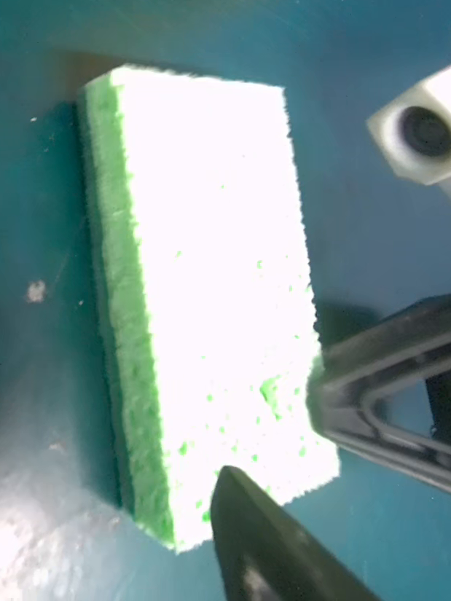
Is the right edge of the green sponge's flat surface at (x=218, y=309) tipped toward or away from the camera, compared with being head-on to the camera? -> Away.
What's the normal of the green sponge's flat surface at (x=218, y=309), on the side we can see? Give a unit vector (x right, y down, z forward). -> (0.78, 0.01, -0.62)
